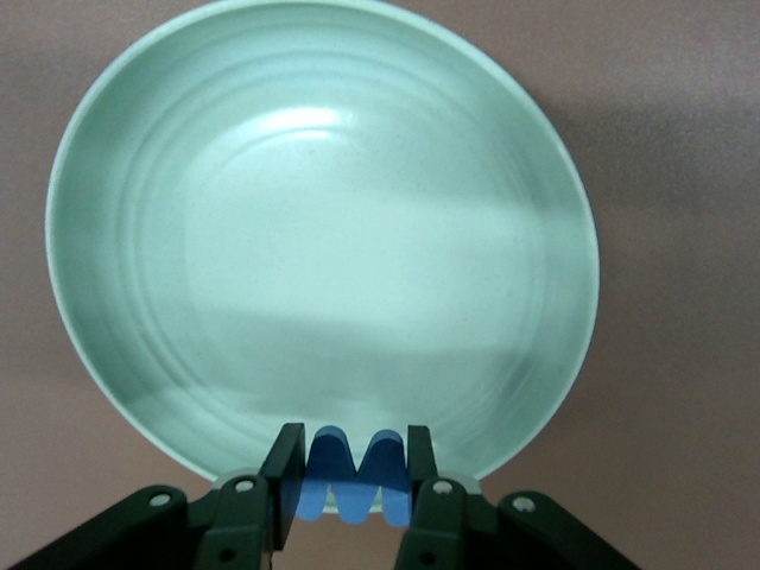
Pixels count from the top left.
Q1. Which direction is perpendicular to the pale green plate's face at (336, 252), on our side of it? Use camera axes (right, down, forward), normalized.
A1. [-0.10, 0.37, -0.92]

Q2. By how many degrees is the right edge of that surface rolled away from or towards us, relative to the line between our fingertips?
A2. 6 degrees towards

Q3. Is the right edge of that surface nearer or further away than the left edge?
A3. Nearer

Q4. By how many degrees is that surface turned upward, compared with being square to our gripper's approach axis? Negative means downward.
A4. -17

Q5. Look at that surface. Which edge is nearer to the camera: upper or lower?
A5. Upper

